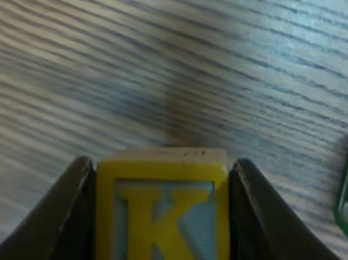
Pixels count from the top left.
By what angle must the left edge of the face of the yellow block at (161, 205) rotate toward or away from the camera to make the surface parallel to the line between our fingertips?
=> Turn it 2 deg toward the camera
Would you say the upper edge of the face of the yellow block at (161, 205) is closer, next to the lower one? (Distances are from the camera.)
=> Yes
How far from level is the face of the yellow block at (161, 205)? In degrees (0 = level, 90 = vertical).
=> 5 deg
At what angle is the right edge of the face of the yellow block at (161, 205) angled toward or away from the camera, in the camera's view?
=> 2 deg toward the camera
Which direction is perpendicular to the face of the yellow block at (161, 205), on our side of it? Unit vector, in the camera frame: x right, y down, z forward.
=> x=-0.01, y=0.11, z=-0.99
